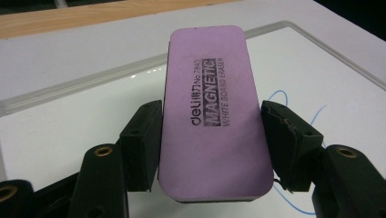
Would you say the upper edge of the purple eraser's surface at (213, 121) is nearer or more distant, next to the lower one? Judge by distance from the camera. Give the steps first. Normal (right, down, forward): x=-0.02, y=-0.47, z=-0.88
Result: more distant
